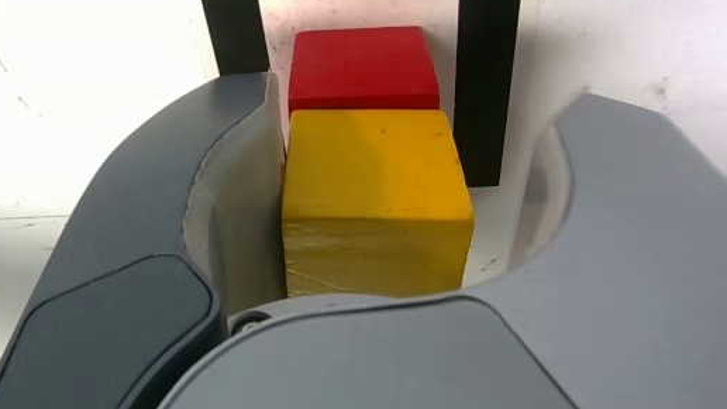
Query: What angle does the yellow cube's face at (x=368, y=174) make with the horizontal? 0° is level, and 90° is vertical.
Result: 87 degrees.
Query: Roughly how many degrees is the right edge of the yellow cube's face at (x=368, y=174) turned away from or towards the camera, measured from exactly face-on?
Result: Away by 5 degrees.
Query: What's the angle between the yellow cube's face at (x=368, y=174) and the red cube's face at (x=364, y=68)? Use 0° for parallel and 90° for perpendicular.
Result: 4 degrees.
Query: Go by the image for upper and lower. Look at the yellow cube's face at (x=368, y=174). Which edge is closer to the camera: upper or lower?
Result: Lower.
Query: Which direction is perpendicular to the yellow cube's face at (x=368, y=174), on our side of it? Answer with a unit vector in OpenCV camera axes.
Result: [0.05, -0.68, -0.74]
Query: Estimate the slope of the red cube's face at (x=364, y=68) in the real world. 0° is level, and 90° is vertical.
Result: 90 degrees.
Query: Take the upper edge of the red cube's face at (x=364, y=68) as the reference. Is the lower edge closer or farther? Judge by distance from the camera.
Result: Closer.
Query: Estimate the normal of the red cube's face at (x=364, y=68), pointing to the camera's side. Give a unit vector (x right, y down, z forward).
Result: [0.01, -0.71, -0.70]
